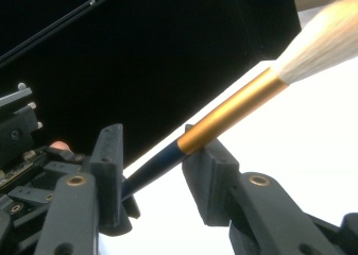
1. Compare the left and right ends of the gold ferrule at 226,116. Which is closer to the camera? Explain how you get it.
Ends: right 278,75; left 181,150
Axis, left to right (right, down, forward): x=0.66, y=-0.58, z=-0.48
Result: right
